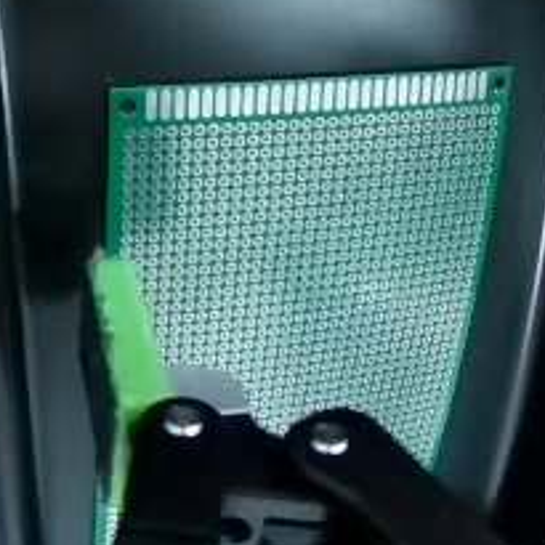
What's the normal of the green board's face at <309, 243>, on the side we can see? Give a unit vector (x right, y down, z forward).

[0.33, 0.48, -0.81]

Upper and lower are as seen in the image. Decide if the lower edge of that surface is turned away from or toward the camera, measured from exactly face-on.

Away from the camera

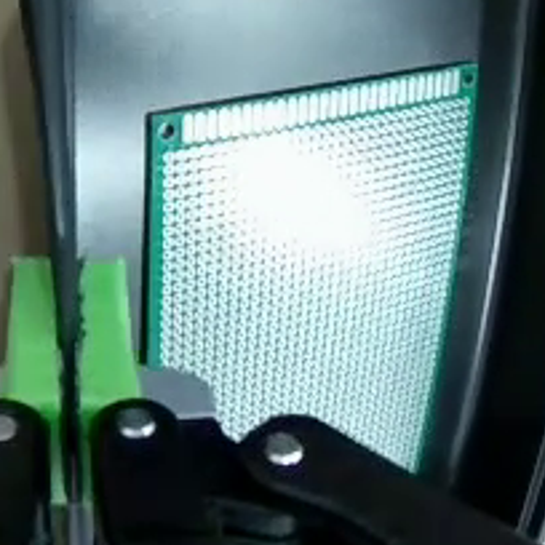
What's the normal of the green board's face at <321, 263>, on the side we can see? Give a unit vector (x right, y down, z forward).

[0.48, 0.47, -0.74]

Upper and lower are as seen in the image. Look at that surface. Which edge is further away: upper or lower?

The lower edge

